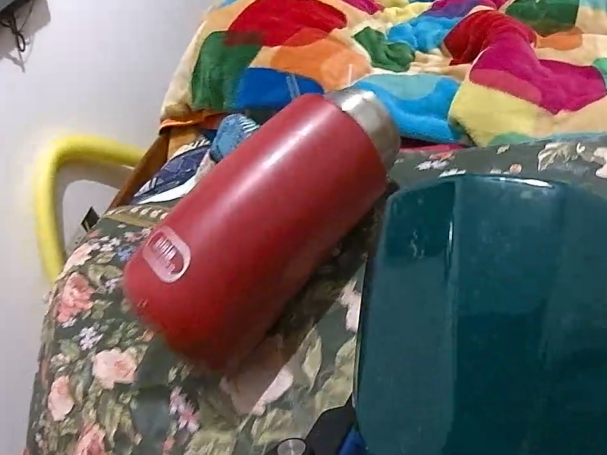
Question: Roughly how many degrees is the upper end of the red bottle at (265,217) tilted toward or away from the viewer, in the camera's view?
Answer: away by 16°

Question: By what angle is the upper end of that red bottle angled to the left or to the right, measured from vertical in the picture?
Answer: right by 39°

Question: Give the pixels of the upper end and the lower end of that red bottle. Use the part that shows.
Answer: (378,100) and (172,350)

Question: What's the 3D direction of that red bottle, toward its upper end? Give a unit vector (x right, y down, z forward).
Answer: [0.62, -0.74, 0.28]

